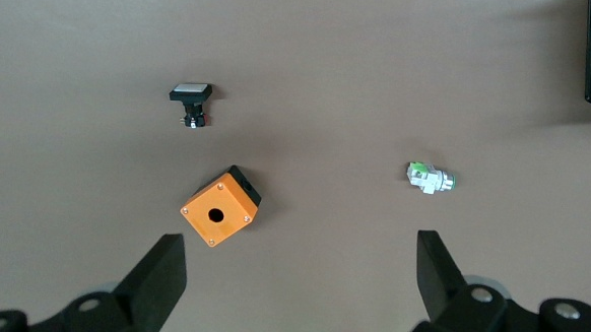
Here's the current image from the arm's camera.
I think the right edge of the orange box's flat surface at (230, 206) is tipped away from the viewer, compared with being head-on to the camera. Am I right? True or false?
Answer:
False.
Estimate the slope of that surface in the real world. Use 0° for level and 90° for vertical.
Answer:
2 degrees.
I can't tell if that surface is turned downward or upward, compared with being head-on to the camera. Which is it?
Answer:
Down.
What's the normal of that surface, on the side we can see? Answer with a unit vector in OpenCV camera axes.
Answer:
x=-0.15, y=0.36, z=-0.92
